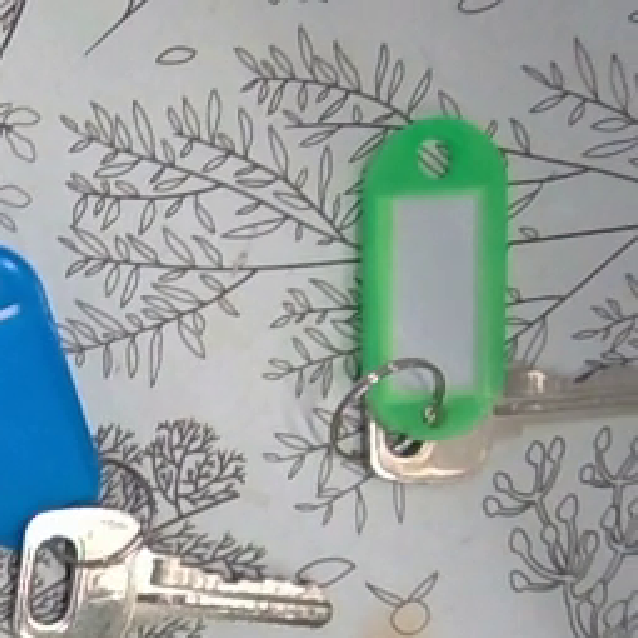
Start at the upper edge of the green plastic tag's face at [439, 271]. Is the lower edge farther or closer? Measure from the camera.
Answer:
Closer
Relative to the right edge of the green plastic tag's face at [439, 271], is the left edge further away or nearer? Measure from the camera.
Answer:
Nearer
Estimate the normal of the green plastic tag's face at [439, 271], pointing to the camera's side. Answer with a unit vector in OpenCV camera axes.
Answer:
x=0.40, y=-0.17, z=-0.90
